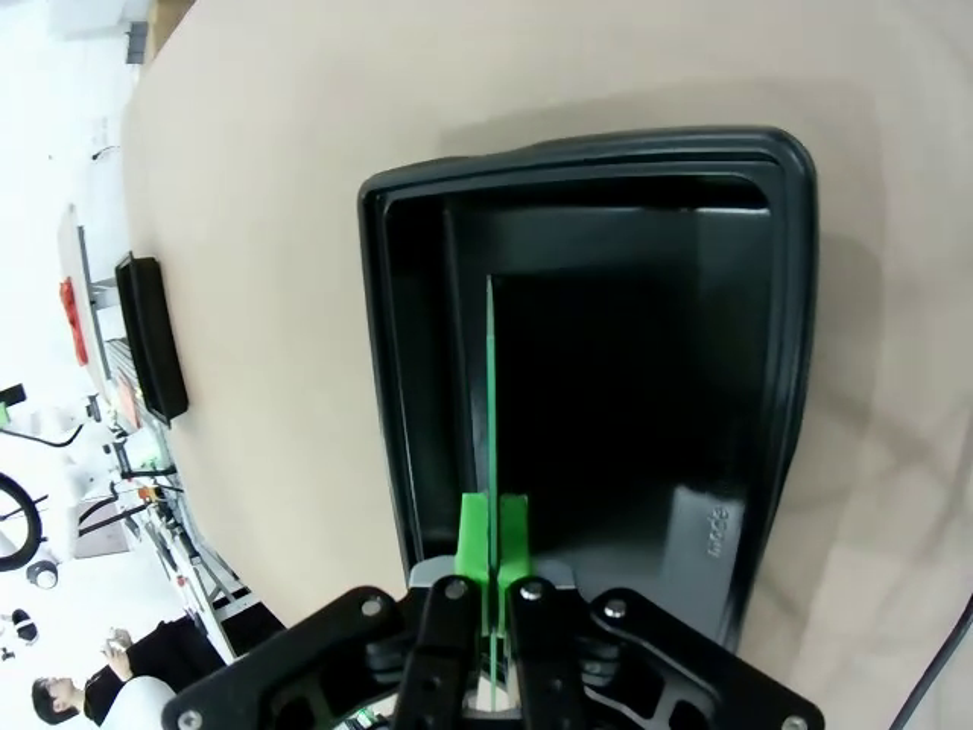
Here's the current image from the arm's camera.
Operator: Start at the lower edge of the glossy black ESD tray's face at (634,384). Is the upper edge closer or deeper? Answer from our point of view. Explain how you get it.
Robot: Normal (right, down, forward): (-0.66, 0.26, -0.70)
Result: closer
